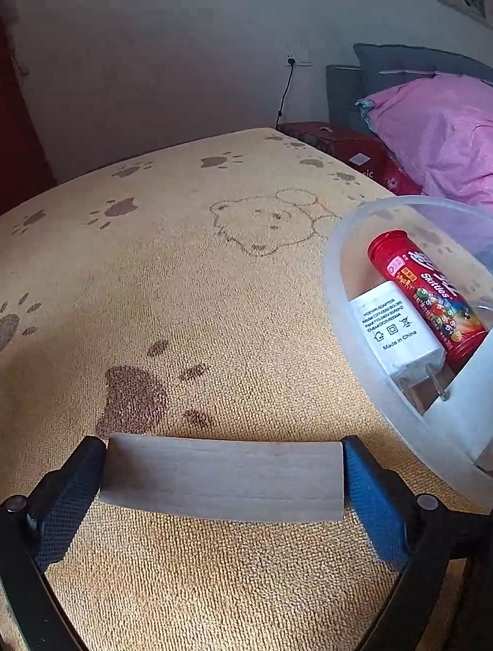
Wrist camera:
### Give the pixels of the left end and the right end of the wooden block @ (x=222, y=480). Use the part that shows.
(x=101, y=467) and (x=344, y=480)

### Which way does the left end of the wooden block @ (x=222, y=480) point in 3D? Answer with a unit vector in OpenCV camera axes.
[-1.00, -0.01, 0.03]

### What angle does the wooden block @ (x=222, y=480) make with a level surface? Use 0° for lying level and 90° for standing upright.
4°

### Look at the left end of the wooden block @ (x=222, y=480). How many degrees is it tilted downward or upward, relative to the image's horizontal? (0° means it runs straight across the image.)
3° upward

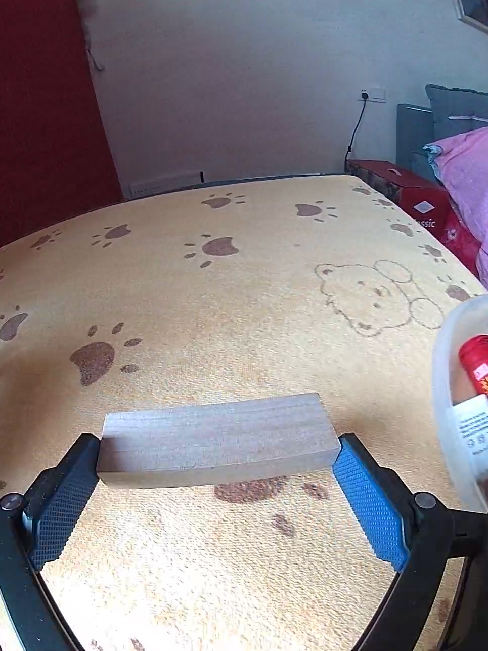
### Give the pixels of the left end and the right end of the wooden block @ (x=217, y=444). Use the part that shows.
(x=95, y=449) and (x=337, y=430)

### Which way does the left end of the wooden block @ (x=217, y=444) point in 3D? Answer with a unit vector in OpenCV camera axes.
[-0.99, 0.09, -0.08]

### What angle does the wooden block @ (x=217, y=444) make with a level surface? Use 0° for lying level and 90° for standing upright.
4°

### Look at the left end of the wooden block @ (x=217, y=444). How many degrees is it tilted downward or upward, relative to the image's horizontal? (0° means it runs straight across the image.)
5° downward

